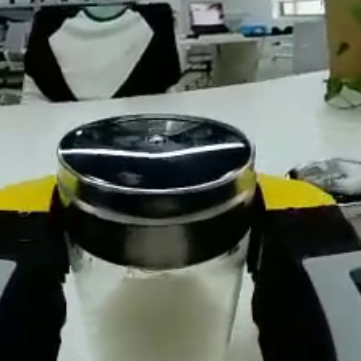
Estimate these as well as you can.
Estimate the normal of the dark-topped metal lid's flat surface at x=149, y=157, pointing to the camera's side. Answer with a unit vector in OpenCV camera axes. (-0.01, -0.81, -0.59)
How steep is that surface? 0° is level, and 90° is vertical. 9 degrees
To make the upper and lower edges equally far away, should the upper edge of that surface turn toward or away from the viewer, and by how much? Turn it 58 degrees toward the viewer
